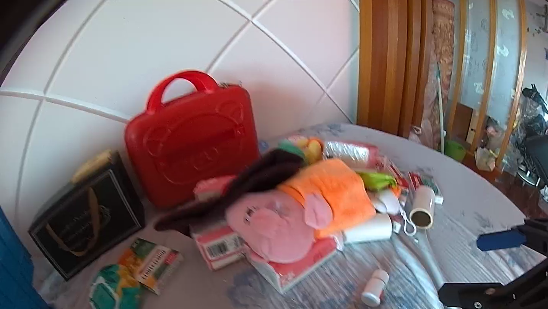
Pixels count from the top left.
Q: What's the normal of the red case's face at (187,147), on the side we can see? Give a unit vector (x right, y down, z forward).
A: x=0.52, y=0.22, z=-0.82
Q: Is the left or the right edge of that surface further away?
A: Right
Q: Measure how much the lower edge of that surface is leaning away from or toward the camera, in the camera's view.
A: 9° away
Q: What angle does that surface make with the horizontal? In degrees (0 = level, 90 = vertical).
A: 86°
